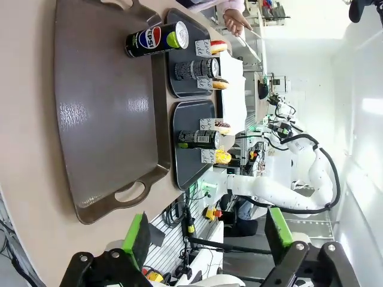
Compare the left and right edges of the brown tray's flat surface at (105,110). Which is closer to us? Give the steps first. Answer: Normal (right, down, forward): (0.90, 0.05, -0.43)
Result: Left.
